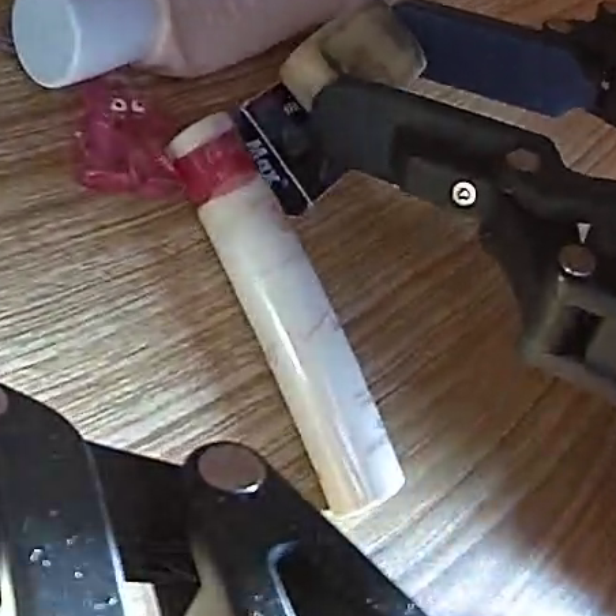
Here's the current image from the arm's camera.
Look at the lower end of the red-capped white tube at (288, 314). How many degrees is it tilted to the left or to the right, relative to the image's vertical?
25° right.
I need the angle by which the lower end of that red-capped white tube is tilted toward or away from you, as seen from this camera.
1° away.
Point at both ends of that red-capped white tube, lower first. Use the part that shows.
(369, 508) and (192, 124)
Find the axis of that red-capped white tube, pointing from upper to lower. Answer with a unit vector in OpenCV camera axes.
x=0.47, y=0.88, z=0.02
